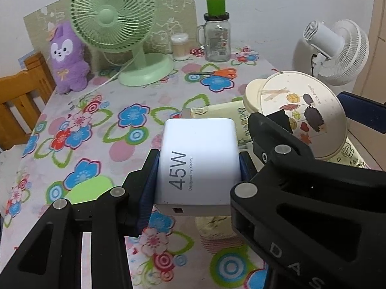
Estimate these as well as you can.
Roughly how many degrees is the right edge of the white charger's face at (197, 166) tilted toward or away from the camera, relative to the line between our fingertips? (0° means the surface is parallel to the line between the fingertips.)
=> 3 degrees toward.
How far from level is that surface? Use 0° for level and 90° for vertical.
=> 10 degrees.
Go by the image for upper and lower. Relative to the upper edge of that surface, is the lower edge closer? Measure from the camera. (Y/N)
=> Y
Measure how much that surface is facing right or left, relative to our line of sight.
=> 2 degrees left.
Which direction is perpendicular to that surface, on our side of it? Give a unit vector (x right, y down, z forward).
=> x=-0.05, y=-0.50, z=-0.86
